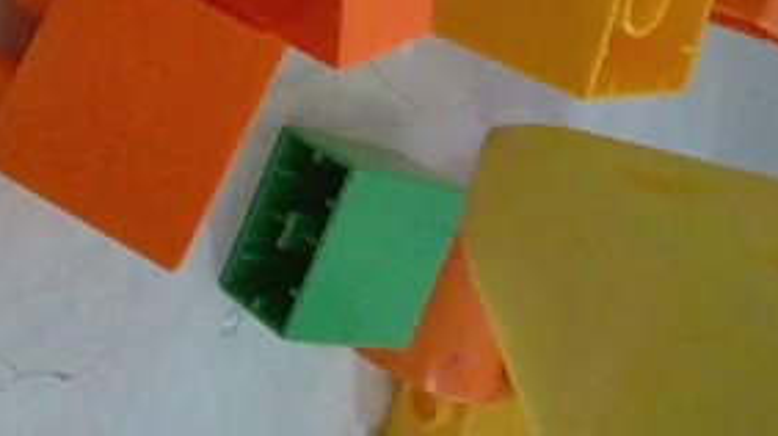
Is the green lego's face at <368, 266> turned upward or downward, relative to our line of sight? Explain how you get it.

Normal (right, down, forward): x=0.76, y=0.44, z=-0.48
Result: down

